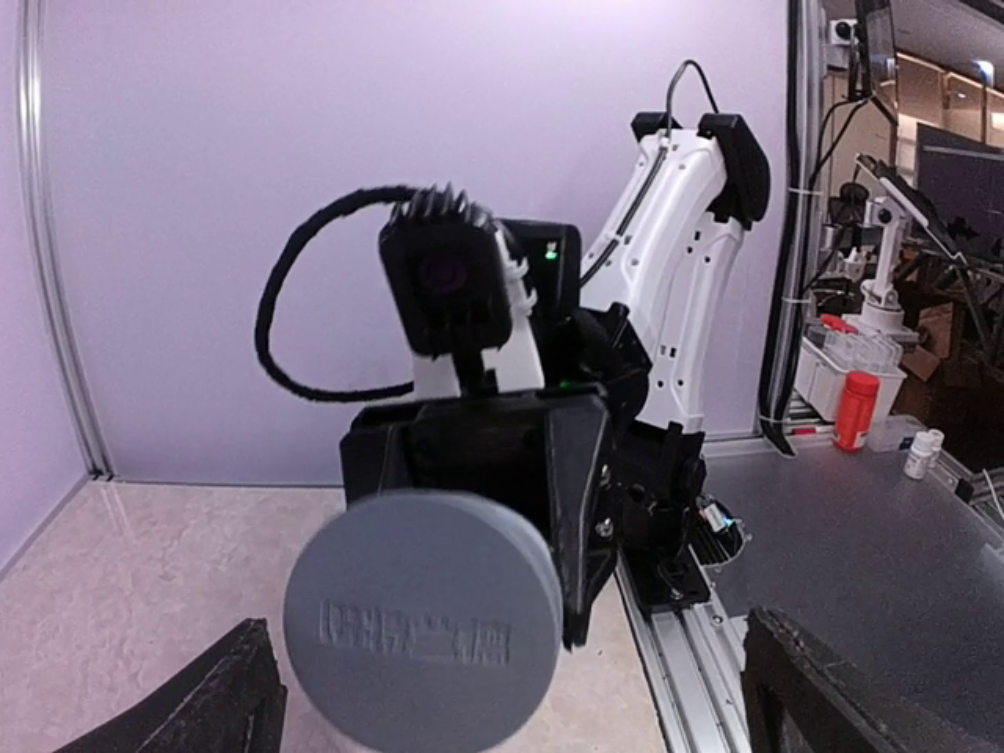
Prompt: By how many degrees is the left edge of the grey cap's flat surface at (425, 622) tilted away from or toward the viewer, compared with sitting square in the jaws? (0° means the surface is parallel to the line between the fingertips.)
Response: Away by 5 deg

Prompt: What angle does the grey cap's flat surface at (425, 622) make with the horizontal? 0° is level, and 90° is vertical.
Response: 53 deg

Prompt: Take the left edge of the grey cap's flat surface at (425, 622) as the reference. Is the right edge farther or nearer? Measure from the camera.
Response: Nearer

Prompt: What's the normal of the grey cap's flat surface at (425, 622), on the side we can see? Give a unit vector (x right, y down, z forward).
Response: x=-0.10, y=-0.23, z=-0.97

